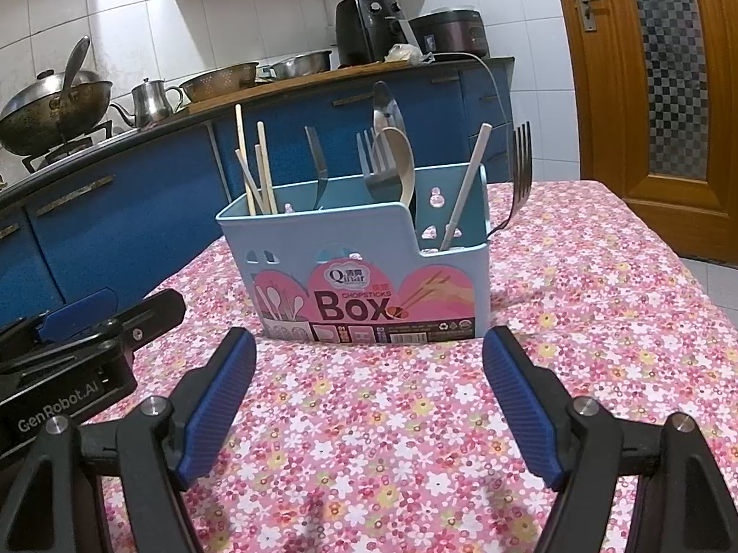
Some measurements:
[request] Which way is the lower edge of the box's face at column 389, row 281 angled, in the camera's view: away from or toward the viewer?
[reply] away
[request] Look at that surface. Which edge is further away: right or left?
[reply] left
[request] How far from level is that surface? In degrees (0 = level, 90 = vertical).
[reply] 87 deg
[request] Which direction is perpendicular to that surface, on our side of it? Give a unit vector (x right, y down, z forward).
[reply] (-0.16, 0.56, -0.81)
